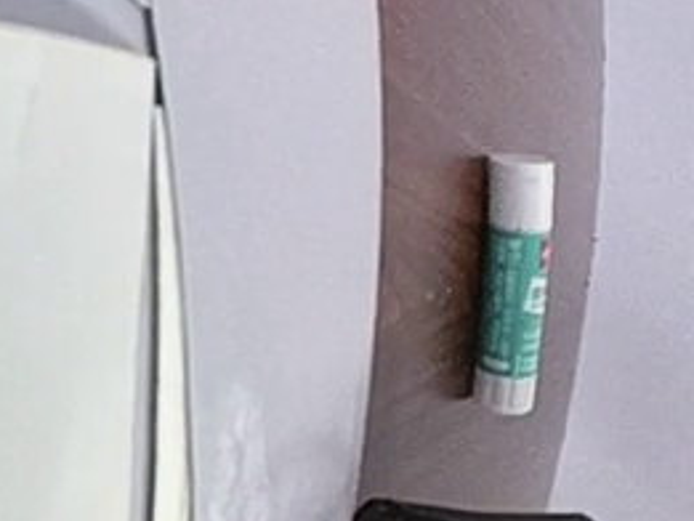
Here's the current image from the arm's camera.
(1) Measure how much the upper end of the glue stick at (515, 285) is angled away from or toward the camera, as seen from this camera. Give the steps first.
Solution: Ends: upper (521, 155); lower (503, 413)
Axis, lower to upper (right, down, forward): x=0.03, y=-0.98, z=-0.21
Result: Toward by 13 deg.
